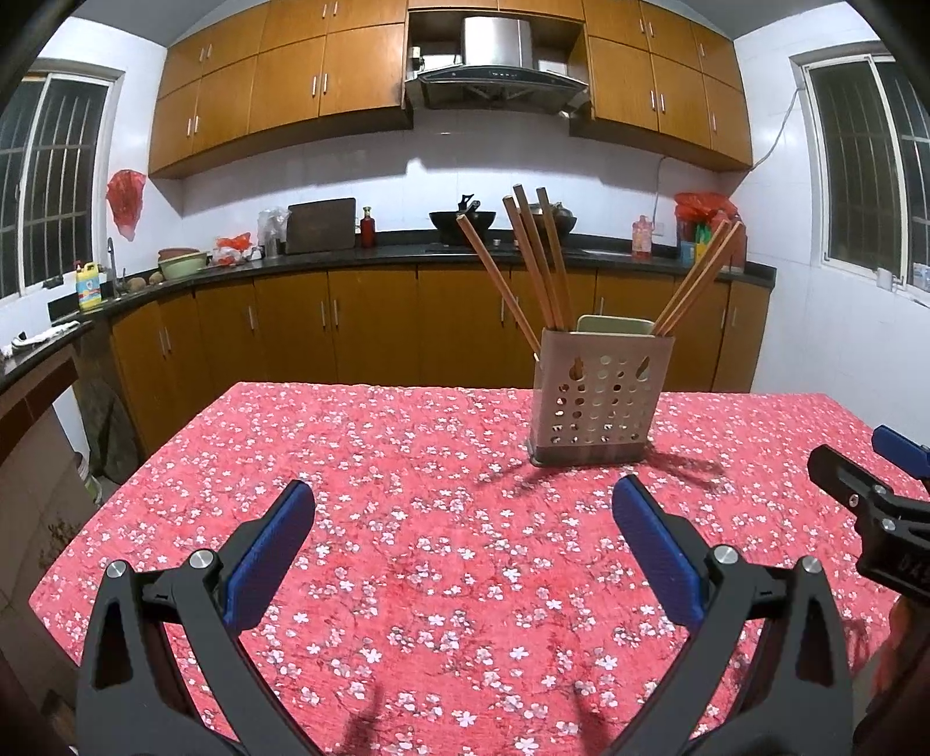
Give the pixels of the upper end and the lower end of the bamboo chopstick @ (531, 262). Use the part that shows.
(507, 196) and (552, 329)
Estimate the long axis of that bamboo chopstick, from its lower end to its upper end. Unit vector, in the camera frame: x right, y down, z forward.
x=-0.38, y=-0.74, z=-0.56
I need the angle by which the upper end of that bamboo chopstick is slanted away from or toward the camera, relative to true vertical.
18° toward
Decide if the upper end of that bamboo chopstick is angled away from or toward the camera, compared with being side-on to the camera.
Toward
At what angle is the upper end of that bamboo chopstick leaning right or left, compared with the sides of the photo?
19° left
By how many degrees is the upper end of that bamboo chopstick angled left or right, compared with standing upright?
21° left
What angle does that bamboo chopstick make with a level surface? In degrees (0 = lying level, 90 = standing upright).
64°
